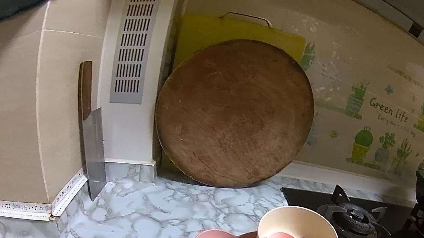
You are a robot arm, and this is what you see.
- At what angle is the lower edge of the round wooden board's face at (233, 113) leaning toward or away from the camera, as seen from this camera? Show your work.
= Normal (right, down, forward): x=0.12, y=0.27, z=-0.95
Result: 15° away from the camera
